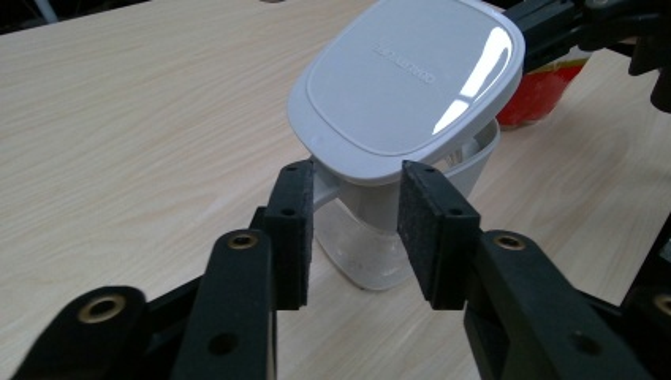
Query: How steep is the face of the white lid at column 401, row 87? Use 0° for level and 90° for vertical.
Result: 25°.
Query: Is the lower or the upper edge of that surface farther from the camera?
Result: Upper.
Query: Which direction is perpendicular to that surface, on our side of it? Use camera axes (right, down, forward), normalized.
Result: [-0.26, -0.38, -0.89]
